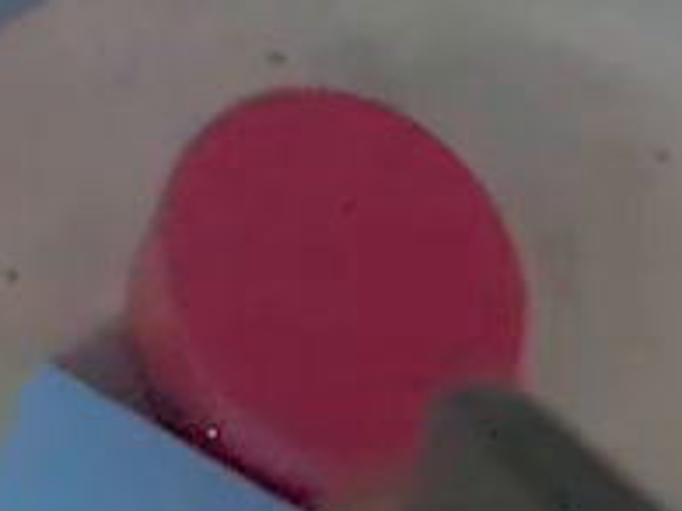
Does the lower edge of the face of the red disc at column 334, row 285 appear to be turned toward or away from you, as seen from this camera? toward me
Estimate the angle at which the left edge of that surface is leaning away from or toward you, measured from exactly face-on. toward me by 12 deg
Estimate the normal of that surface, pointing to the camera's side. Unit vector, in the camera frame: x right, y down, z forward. x=0.21, y=-0.22, z=-0.95
